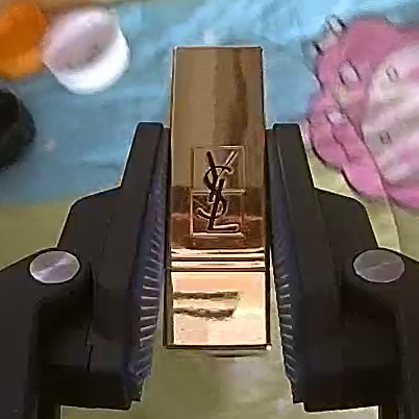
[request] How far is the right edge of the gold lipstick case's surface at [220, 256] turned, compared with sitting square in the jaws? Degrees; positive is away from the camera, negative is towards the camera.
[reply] -6
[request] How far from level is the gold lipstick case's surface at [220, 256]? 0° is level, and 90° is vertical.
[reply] 18 degrees
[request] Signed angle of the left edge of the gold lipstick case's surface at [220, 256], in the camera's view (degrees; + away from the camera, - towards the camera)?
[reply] 6
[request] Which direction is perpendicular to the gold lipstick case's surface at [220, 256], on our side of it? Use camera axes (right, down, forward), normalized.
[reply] (-0.12, -0.18, -0.98)
